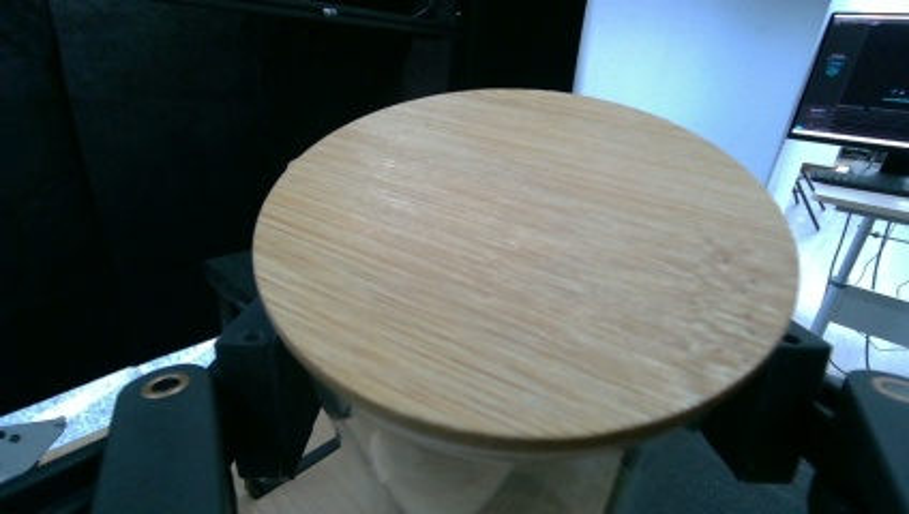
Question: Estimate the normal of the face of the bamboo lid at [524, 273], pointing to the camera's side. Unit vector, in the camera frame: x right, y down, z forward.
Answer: [-0.03, -0.70, -0.71]

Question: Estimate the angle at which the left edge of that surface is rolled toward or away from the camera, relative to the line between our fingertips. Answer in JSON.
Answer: {"direction": "away", "degrees": 2}

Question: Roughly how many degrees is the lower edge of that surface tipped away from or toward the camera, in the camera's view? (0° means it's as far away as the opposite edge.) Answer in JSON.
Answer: {"direction": "toward", "degrees": 43}

